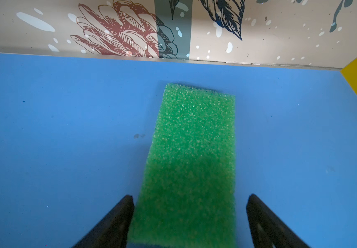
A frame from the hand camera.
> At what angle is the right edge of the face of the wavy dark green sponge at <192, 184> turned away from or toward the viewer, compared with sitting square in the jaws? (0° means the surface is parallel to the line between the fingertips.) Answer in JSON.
{"direction": "away", "degrees": 6}
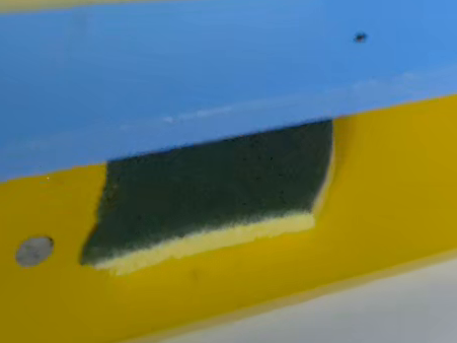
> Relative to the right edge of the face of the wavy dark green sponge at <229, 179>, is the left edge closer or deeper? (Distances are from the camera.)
deeper
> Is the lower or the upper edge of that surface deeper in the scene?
upper
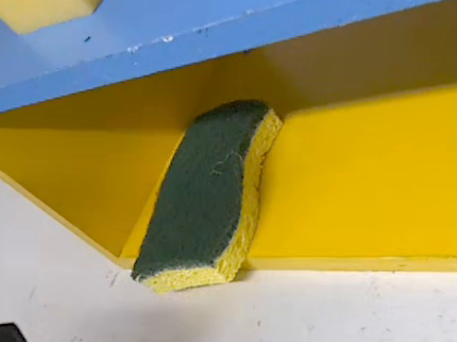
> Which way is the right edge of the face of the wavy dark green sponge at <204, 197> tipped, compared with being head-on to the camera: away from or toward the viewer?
toward
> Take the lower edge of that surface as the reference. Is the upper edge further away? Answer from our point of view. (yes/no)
yes
